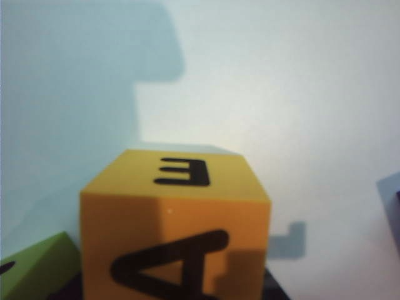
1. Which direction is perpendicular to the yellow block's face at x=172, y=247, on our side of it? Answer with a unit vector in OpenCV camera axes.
[0.00, 0.24, -0.97]
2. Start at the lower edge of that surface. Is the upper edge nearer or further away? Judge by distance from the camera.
Nearer.
